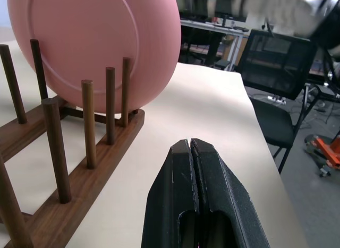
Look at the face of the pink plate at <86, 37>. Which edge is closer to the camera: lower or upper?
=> Upper
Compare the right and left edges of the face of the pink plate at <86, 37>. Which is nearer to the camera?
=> Right
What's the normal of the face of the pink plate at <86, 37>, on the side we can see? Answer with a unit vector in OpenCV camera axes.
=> [-0.21, 0.50, -0.84]
